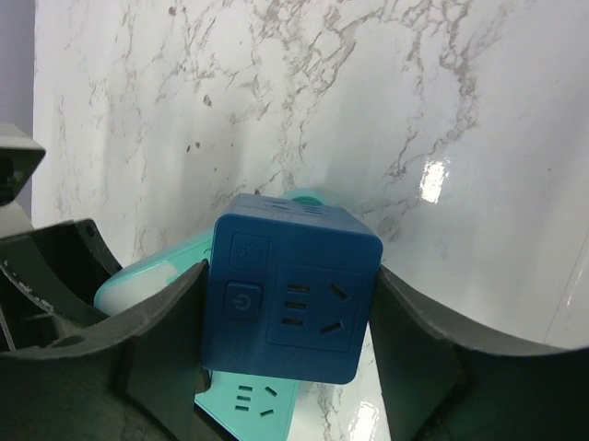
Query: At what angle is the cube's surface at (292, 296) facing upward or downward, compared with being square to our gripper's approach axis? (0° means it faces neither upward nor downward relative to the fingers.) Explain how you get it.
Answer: Normal (right, down, forward): [0.07, 0.18, -0.98]
Fingers: [-0.01, -0.76, 0.65]
Result: Up by 39°.
